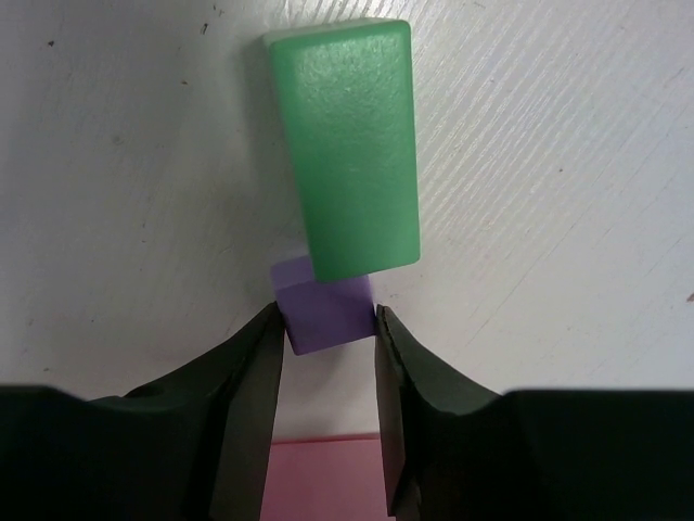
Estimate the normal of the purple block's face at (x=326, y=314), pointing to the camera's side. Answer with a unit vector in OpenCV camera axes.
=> (0.23, 0.51, -0.83)
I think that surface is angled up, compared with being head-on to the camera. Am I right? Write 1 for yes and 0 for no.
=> 0
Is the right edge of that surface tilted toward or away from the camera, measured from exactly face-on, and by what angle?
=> away from the camera by 14°
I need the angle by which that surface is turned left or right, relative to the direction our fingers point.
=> right by 14°
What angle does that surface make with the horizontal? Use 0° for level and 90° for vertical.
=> 1°
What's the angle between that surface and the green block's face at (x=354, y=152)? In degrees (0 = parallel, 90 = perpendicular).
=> 2°
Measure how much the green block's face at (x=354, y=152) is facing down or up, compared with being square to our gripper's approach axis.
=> up by 21°
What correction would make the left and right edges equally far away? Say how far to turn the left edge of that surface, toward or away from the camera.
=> turn it away from the camera by 14°
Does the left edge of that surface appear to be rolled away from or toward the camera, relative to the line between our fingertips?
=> toward the camera
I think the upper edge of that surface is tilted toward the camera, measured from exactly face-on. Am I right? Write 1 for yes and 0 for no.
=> 1
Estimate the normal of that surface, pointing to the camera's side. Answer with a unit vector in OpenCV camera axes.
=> (0.22, 0.47, -0.85)
